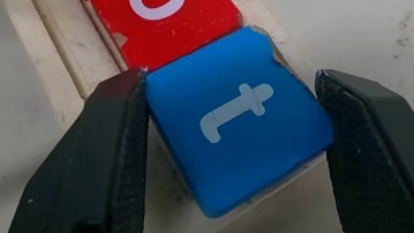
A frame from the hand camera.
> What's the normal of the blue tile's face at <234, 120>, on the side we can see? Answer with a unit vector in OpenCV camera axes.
x=0.00, y=-0.42, z=-0.91
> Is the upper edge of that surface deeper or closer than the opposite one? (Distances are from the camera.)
Deeper
